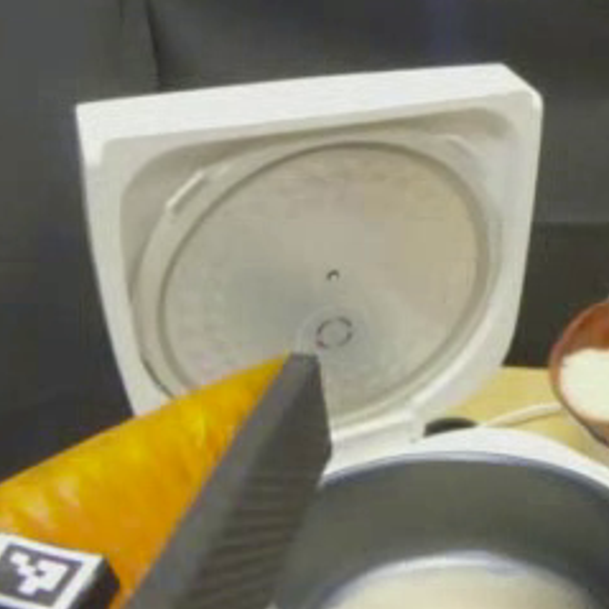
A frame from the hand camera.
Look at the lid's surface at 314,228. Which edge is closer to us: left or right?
Left
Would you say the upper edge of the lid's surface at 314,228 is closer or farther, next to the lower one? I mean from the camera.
Closer
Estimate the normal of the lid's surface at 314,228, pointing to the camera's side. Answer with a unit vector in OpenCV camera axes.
x=0.44, y=0.57, z=-0.70
